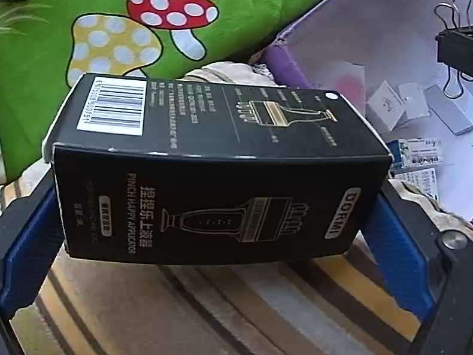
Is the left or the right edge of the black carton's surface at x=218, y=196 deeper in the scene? right
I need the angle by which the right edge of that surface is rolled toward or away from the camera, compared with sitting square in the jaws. away by 6°
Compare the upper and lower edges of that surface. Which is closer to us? upper
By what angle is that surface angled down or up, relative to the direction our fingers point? down by 6°
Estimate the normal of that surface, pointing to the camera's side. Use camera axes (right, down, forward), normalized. x=0.16, y=0.63, z=-0.76
